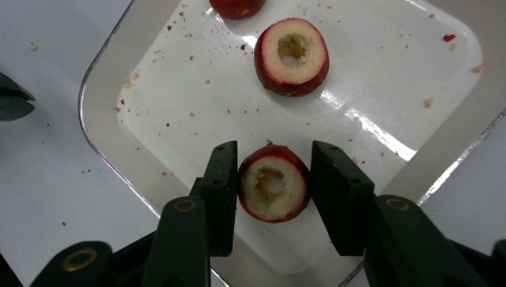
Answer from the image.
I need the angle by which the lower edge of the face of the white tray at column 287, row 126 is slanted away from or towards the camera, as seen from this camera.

Towards by 5°

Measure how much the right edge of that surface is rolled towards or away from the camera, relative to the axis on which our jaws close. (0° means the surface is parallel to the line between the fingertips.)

Towards by 15°

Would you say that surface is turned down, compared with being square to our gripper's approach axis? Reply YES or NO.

NO

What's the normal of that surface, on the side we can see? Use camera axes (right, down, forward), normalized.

[-0.25, -0.03, -0.97]

